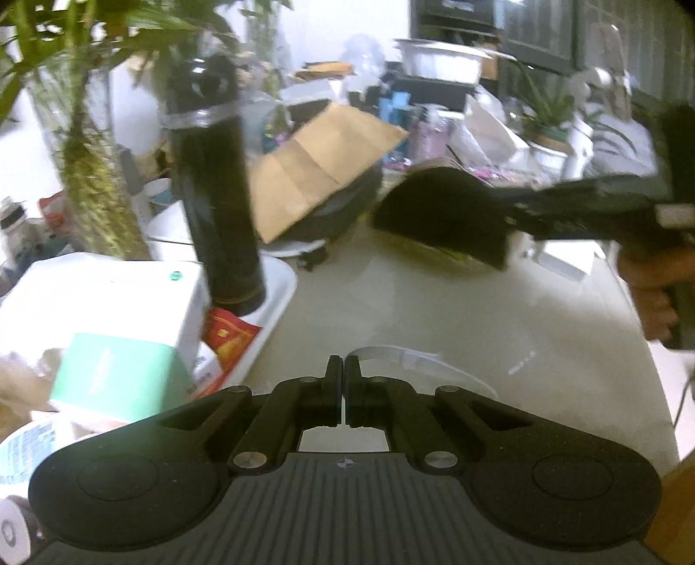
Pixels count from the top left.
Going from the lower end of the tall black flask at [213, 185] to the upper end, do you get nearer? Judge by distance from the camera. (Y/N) Y
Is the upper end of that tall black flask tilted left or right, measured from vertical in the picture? left
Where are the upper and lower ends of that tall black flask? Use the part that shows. [199, 54] and [241, 315]
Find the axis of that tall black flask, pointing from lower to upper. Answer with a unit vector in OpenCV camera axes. (0.02, -0.80, -0.60)
